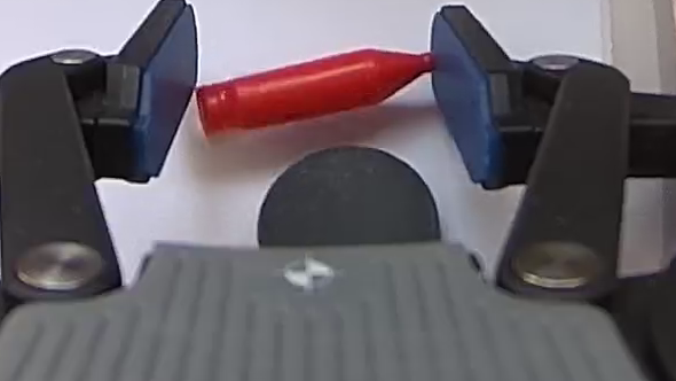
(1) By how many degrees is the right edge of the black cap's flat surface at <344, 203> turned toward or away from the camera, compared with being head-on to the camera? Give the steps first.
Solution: Normal (right, down, forward): x=-0.10, y=-0.38, z=-0.92
Result: 6° toward
